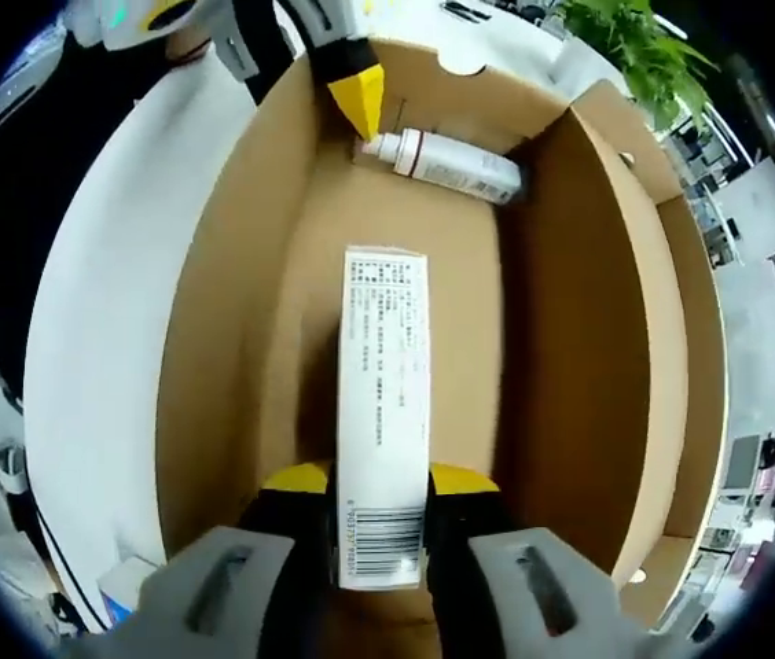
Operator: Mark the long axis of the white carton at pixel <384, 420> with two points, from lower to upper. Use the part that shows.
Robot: <380, 590> and <383, 247>
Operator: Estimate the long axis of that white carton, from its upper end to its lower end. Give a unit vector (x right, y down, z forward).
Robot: (0.01, 0.97, -0.24)
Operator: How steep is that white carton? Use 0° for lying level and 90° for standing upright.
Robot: 1 degree
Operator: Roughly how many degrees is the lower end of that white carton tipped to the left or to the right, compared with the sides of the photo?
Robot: 1 degree to the left
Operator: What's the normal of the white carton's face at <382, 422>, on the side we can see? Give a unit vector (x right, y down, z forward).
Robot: (0.19, -0.23, -0.95)
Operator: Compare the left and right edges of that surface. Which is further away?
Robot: The right edge
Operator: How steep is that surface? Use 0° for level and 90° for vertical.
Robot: 1 degree
